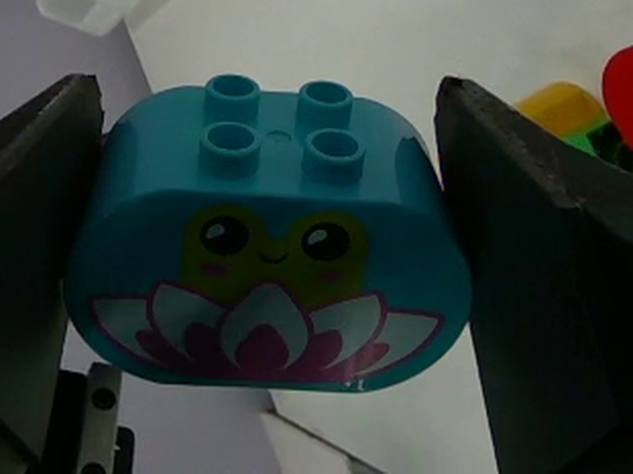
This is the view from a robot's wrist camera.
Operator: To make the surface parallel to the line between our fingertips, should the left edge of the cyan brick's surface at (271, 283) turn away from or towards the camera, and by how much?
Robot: Turn it 1° away from the camera
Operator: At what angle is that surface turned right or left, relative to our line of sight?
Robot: 1° right
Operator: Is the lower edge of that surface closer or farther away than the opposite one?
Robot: Farther away
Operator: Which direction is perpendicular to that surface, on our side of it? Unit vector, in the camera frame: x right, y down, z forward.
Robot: [0.06, 0.67, -0.74]
